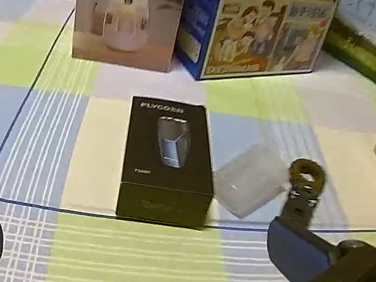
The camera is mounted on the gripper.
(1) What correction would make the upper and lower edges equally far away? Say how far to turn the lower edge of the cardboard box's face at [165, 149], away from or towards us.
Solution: Turn it 47° away from us
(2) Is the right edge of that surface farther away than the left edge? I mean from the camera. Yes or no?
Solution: Yes
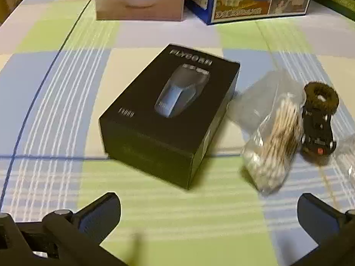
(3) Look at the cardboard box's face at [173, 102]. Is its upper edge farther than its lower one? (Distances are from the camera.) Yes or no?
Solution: Yes
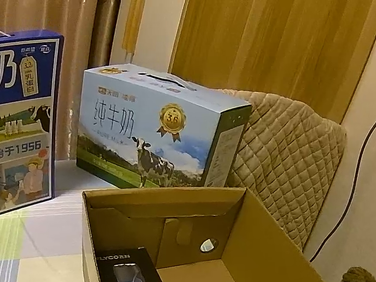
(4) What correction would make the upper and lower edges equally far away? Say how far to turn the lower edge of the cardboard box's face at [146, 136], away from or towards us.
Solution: Turn it 14° towards us
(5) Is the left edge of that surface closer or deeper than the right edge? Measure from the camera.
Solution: Deeper
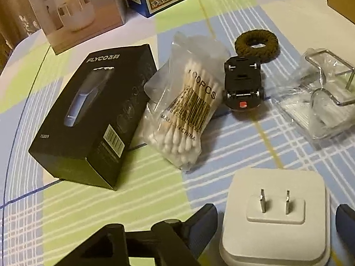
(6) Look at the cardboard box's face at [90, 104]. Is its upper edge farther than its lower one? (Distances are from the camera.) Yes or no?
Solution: Yes
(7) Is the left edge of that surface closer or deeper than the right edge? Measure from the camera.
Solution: Deeper
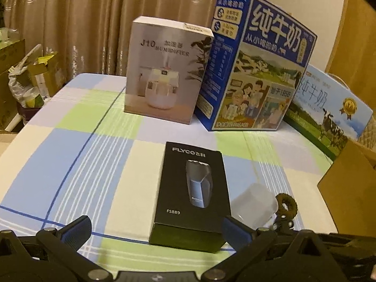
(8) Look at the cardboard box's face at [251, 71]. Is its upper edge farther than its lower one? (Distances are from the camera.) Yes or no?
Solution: No
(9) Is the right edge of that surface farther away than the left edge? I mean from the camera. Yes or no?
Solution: Yes
